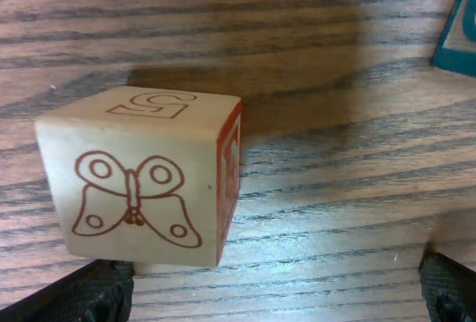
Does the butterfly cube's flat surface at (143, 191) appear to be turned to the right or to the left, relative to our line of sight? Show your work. Normal (right, down, forward): (-0.16, 0.40, -0.90)
Result: to the left
